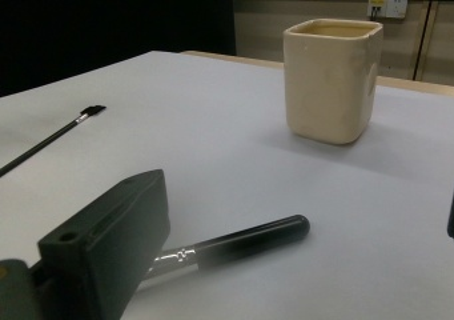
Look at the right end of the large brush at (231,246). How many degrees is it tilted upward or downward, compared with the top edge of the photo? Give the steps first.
Ends: right (310,225); left (141,270)
Result: Upward by 15 degrees.

